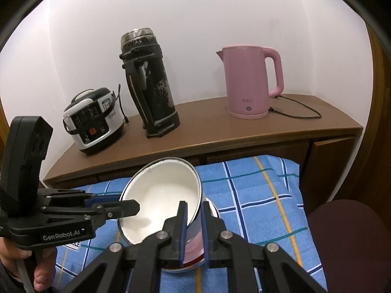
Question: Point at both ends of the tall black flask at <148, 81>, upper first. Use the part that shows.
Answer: <134, 29> and <163, 135>

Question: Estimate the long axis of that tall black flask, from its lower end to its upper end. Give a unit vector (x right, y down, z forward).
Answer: [-0.17, -0.84, -0.51]

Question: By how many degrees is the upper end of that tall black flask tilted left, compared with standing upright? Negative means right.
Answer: -1

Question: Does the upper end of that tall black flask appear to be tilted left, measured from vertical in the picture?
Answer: yes

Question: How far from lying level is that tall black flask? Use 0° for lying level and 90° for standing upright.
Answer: 88°

